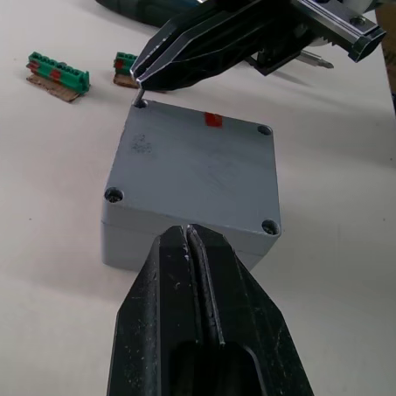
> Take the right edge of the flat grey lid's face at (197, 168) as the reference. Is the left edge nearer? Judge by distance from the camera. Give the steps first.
Normal (right, down, forward): (0.24, -0.58, -0.78)
Result: Yes.
